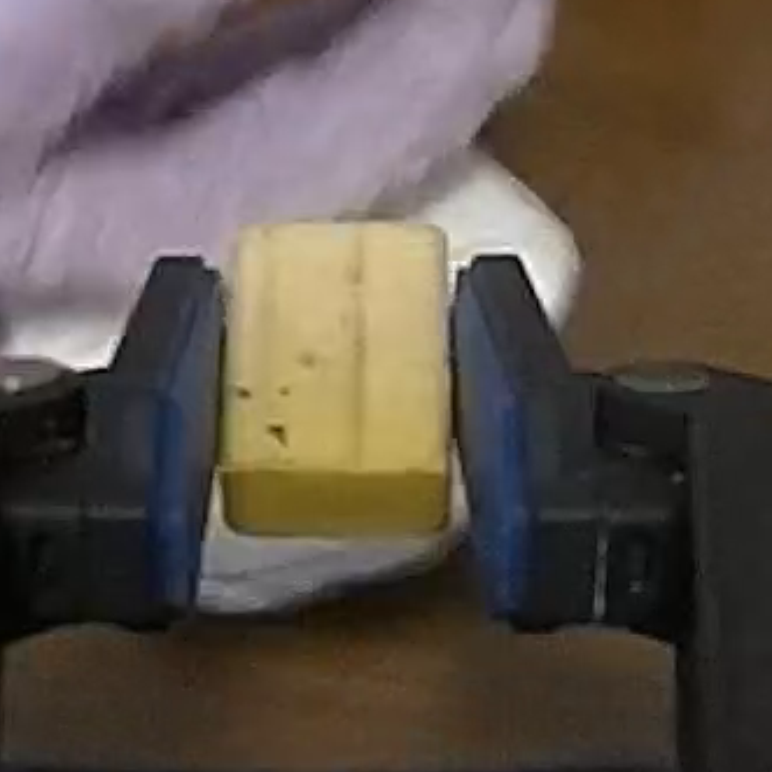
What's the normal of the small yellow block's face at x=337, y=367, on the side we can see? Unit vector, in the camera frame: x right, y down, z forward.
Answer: (0.04, -0.54, -0.84)
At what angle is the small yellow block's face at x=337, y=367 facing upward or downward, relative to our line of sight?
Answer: Up by 33 deg
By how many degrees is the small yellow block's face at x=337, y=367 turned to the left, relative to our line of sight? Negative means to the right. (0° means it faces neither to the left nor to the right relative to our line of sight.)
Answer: -1
